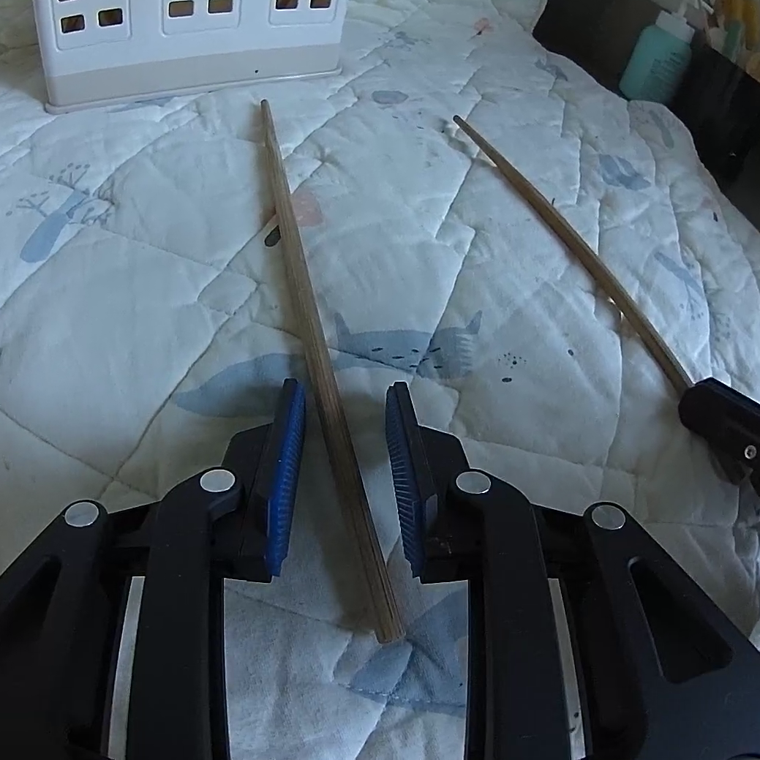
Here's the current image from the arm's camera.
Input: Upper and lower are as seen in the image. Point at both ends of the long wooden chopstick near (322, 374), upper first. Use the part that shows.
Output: (262, 100) and (393, 641)
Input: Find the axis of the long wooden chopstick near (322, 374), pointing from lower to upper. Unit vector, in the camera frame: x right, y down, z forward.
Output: [-0.27, -0.87, 0.40]
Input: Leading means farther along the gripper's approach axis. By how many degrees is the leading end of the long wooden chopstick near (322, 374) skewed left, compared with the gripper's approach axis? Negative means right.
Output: 16
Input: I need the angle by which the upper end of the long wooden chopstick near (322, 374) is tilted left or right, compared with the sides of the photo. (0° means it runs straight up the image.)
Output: left by 14 deg
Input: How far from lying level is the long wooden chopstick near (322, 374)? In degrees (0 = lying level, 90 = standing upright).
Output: 0 deg
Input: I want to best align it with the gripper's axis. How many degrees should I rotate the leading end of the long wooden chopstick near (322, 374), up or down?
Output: turn it down by 36 deg
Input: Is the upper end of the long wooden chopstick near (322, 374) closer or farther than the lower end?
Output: farther
